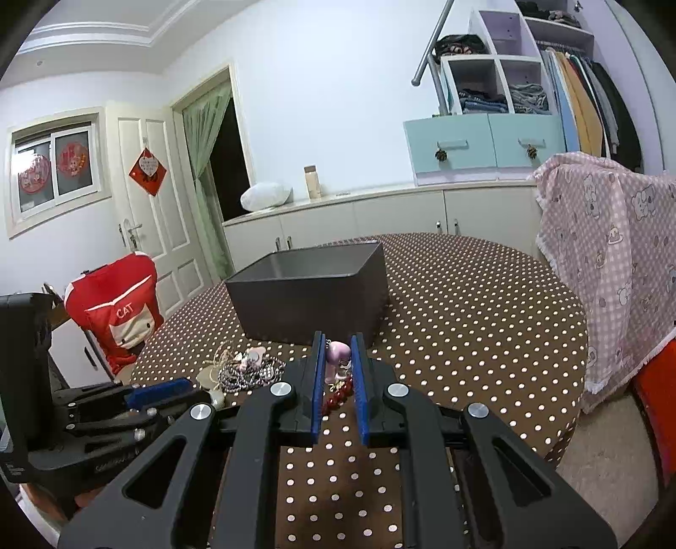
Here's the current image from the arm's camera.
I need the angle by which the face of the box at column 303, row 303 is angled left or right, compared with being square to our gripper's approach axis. left by 21°
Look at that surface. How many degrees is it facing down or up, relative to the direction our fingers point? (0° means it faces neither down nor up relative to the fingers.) down by 10°
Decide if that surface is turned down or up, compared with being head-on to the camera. down
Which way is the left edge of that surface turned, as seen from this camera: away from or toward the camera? away
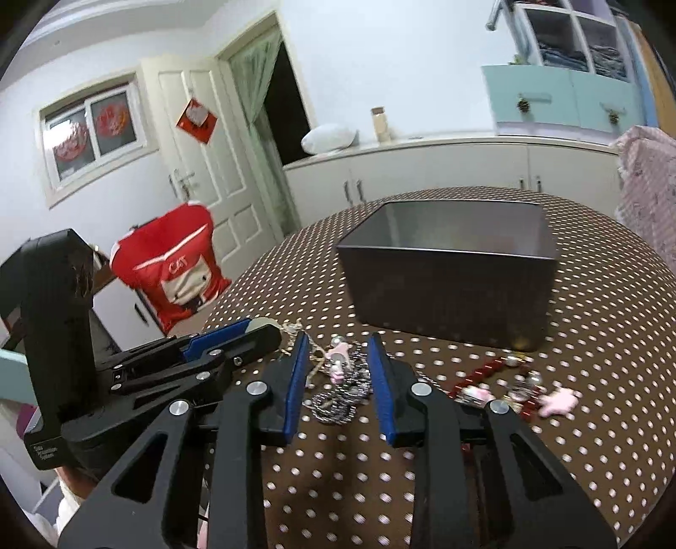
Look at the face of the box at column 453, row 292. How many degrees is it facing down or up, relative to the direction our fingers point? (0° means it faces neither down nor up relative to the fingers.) down by 25°
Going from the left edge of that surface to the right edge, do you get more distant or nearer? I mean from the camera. nearer
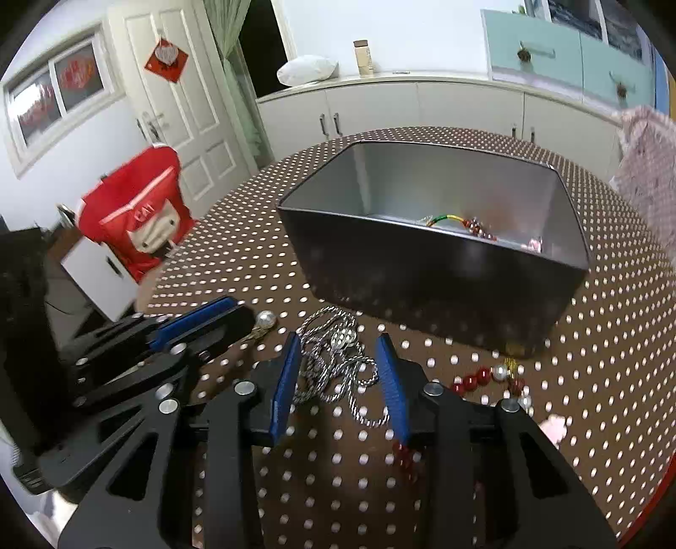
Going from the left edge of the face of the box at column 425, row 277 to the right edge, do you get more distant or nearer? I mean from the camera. nearer
